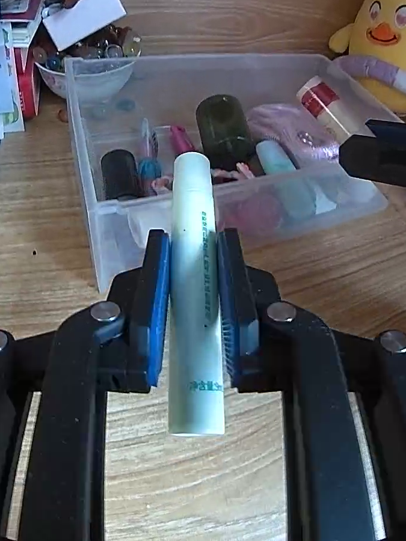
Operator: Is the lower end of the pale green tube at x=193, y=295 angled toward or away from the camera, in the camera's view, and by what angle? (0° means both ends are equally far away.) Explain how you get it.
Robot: Ends: lower x=195, y=435; upper x=191, y=152
Axis, upper to lower (right, down, forward): [0.03, 0.93, -0.37]
Result: 21° toward
